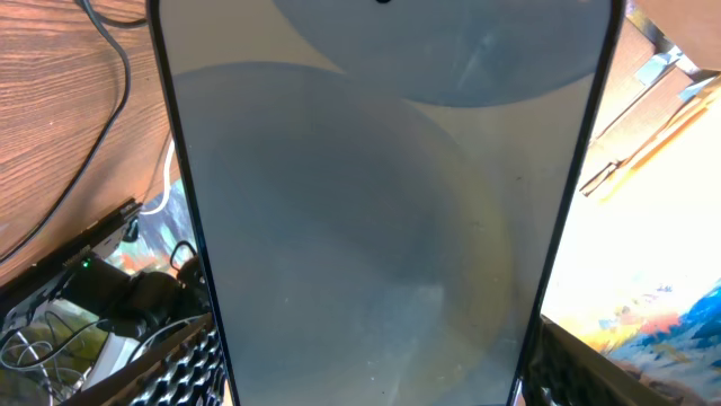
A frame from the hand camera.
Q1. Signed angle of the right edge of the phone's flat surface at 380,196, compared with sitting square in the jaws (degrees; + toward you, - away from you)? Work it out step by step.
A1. Normal (right, down, forward): (-0.05, 0.38, -0.92)
Line between the fingertips: (1.00, 0.01, 0.00)
Result: 2

